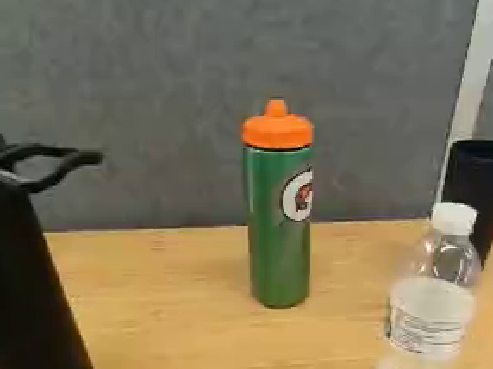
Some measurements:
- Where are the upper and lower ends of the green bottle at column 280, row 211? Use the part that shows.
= column 275, row 99 and column 284, row 307
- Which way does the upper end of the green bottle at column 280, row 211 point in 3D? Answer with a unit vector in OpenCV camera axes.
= [-0.07, -0.95, -0.31]
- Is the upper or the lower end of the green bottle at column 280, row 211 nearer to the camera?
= Upper
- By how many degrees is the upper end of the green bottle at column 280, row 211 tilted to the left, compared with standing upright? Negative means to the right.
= 2
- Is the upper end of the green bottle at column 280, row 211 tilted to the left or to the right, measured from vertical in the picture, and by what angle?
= Left by 3°
